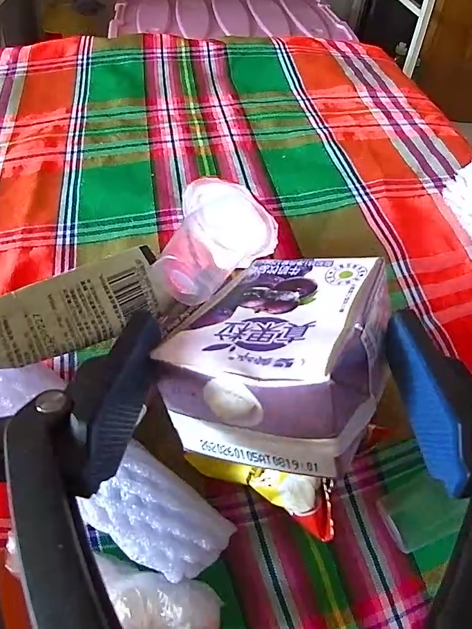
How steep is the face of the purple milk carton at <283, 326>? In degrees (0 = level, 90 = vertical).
35°
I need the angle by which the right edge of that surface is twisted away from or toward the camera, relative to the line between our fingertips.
Toward by 13°
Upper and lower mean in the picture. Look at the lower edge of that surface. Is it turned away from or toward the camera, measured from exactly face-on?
Toward
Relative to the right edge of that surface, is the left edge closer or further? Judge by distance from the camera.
Further
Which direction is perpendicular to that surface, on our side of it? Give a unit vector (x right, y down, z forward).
x=-0.25, y=-0.83, z=-0.50
